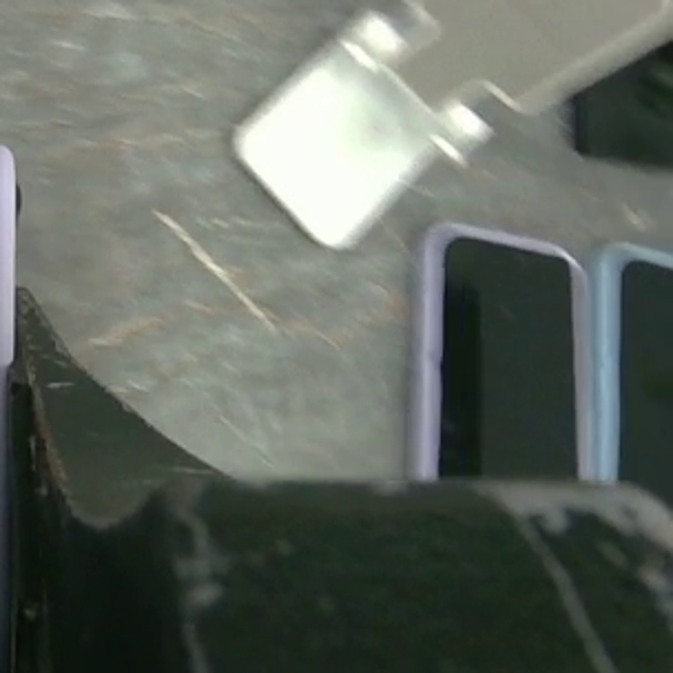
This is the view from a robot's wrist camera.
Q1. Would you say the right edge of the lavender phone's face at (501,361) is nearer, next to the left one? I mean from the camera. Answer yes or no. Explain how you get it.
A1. Normal (right, down, forward): x=0.51, y=-0.12, z=-0.85
Result: No.

